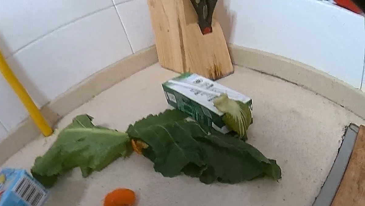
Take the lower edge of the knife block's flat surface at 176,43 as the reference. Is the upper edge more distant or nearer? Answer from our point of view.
nearer
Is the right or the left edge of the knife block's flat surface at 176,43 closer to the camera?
right
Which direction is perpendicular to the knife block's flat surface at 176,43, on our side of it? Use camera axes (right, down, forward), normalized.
[-0.79, 0.41, -0.45]
